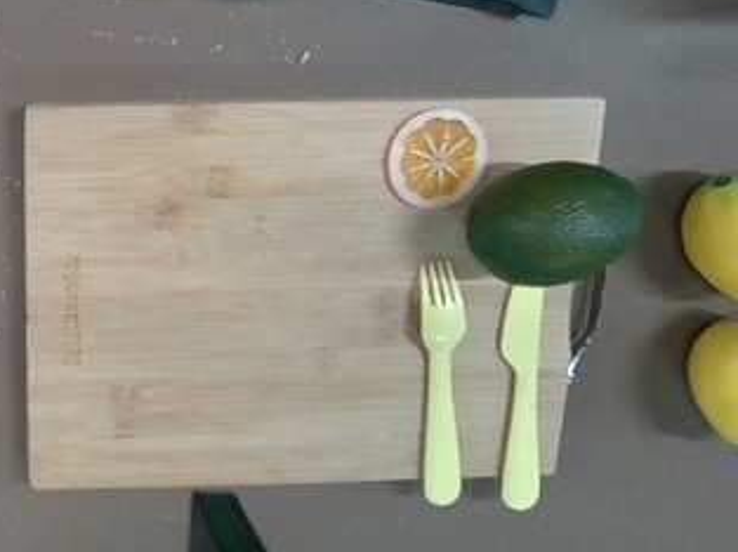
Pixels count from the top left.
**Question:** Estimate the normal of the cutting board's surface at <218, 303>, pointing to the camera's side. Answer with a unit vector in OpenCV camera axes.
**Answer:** (0.37, 0.31, -0.87)

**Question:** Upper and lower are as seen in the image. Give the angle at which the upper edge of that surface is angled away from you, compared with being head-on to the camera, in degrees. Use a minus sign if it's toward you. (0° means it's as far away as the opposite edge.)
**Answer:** -21

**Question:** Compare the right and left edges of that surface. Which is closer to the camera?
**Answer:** the left edge

